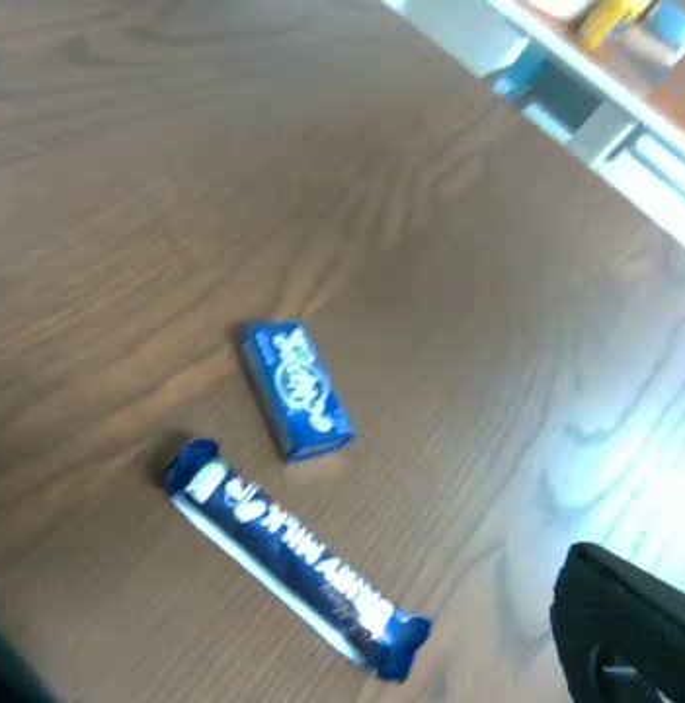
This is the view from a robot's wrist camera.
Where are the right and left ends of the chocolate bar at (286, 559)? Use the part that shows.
(412, 668) and (172, 461)
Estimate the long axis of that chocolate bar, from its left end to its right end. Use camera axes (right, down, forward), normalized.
[0.76, 0.65, 0.04]
